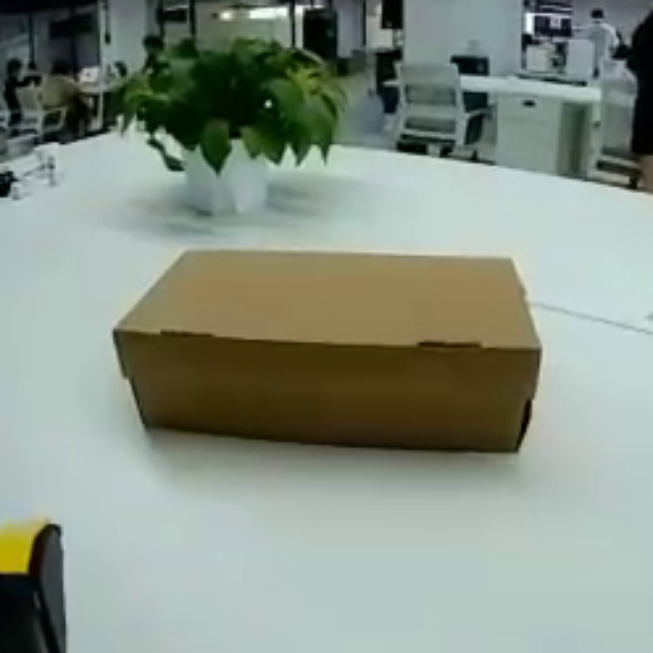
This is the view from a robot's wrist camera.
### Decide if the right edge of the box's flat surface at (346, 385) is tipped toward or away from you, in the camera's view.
toward

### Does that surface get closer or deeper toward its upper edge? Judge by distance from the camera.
closer

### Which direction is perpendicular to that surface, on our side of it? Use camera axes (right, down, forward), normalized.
x=-0.16, y=0.50, z=-0.85

